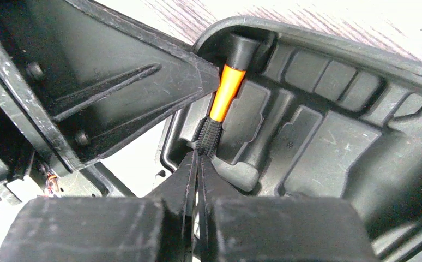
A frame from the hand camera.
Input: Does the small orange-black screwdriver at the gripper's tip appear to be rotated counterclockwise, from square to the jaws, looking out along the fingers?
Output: No.
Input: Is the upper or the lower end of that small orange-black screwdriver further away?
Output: The lower end.
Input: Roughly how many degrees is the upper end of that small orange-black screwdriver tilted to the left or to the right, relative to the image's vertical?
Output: To the right by 21 degrees.
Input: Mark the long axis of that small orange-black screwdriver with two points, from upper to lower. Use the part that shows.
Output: 247,37 and 202,154
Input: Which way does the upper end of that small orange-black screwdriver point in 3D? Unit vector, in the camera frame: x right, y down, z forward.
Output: [0.32, -0.82, -0.47]
